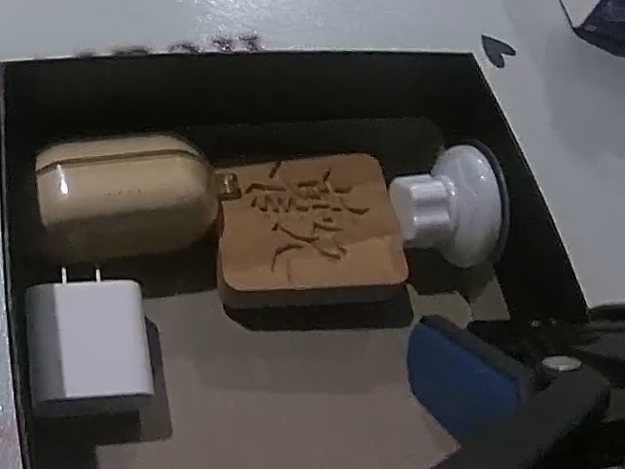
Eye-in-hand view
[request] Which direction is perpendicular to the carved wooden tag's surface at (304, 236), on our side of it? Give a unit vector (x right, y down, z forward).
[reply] (0.24, -0.53, -0.81)
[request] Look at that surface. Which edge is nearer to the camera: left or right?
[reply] The left edge.
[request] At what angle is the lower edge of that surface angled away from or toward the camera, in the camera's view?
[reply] Toward the camera by 33 deg.
